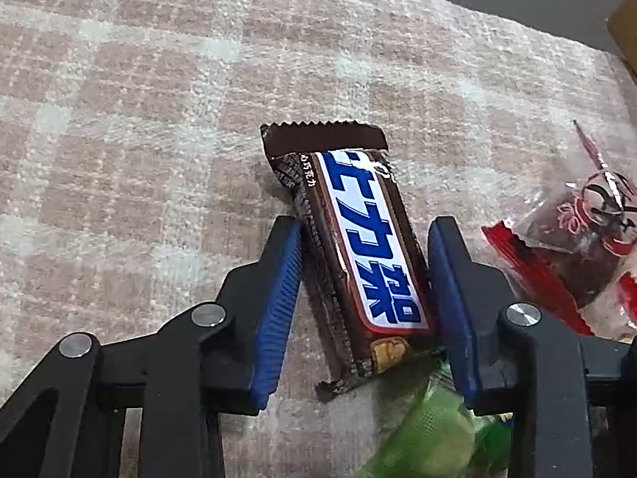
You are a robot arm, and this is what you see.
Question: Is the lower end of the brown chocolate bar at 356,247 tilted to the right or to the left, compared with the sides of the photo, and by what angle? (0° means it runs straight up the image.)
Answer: Right by 14°

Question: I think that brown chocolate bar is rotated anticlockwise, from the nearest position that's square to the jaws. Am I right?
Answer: Yes

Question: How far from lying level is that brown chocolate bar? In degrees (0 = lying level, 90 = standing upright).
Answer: 0°

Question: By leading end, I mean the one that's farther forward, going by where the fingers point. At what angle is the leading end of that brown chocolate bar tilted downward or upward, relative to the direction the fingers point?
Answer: Up by 45°

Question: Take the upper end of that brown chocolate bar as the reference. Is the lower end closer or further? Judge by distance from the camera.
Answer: Closer

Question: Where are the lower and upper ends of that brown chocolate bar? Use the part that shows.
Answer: 391,383 and 325,109

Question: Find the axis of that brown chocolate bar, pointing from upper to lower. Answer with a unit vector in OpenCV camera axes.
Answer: x=0.19, y=0.95, z=-0.25

